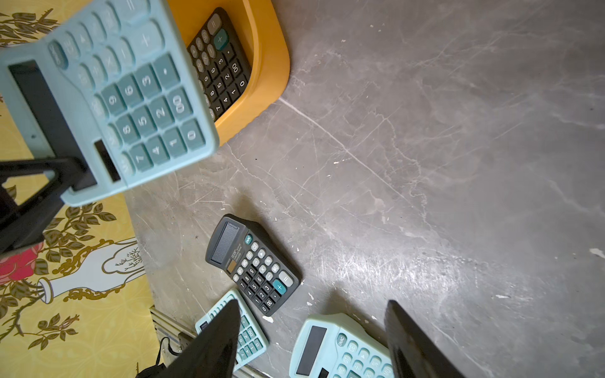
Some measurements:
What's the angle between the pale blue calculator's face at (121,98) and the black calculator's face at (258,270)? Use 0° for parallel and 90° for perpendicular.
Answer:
12°
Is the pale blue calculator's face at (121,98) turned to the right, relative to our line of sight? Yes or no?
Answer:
no
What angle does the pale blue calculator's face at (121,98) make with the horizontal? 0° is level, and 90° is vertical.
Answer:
20°
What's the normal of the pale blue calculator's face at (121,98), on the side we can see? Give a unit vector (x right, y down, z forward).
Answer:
x=-0.27, y=0.32, z=-0.91
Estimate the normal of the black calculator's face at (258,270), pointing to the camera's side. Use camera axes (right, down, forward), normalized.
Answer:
x=-0.47, y=0.28, z=-0.84
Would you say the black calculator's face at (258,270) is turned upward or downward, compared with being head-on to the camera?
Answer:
down
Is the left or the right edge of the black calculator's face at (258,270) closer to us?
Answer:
right
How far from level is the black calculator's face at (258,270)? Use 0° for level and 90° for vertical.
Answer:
8°
